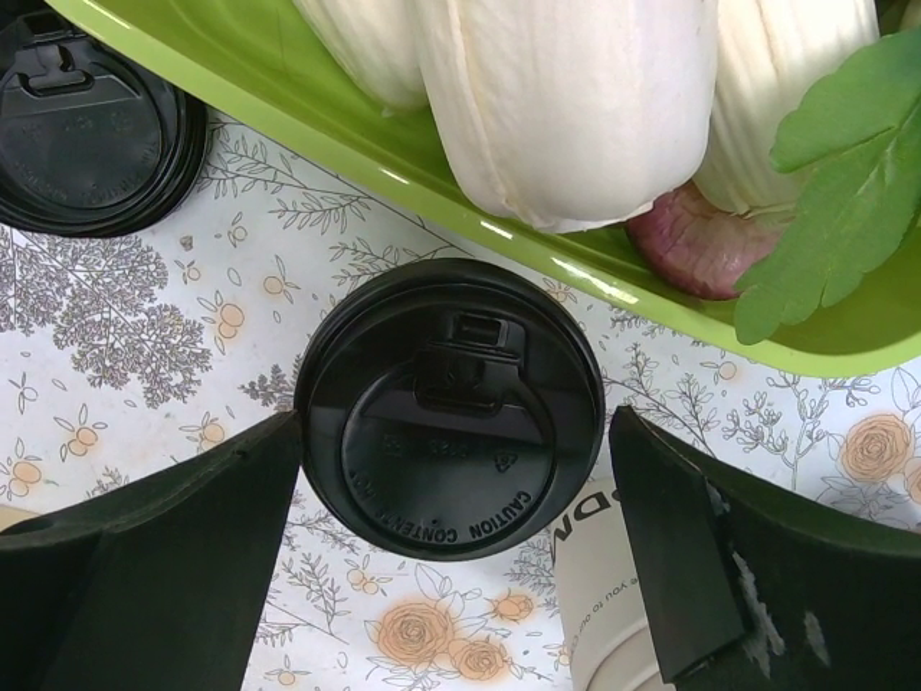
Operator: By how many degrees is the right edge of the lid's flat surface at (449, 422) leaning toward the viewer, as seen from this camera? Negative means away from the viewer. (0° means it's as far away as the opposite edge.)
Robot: 0
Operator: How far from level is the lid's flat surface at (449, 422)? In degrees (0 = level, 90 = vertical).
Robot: 3°
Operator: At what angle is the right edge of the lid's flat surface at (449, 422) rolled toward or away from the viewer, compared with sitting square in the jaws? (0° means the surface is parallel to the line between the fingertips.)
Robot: away by 1°
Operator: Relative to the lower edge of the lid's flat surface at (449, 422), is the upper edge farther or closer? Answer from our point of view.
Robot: closer
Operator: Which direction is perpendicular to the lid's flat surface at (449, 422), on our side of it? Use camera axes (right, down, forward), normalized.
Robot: (0.01, 0.27, -0.96)
